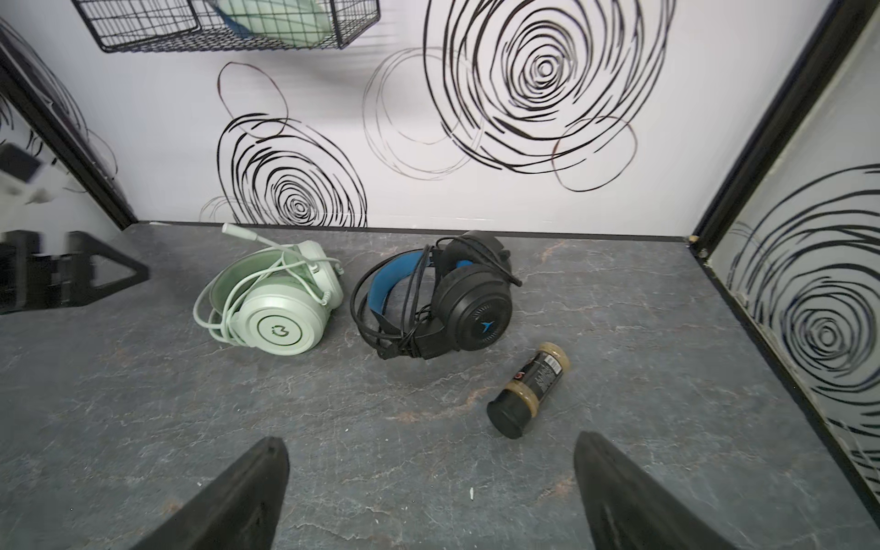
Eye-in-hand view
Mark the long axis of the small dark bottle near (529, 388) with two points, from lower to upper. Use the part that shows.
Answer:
(498, 429) and (559, 347)
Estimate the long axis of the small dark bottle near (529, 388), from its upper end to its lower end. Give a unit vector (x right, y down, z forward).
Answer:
(-0.69, 0.51, -0.51)
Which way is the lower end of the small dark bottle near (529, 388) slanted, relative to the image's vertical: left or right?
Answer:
Left.
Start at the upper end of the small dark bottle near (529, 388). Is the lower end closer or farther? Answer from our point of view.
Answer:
Closer.
